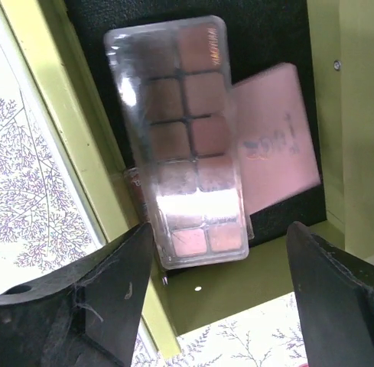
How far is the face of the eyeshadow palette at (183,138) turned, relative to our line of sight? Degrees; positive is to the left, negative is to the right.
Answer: 0
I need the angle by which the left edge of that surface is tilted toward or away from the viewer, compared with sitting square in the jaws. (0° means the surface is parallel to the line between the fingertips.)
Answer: 7 degrees toward.
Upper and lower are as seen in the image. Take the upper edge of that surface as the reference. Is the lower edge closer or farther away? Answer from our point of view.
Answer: Farther away.
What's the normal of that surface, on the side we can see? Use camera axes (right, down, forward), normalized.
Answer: [0.01, 0.34, -0.94]
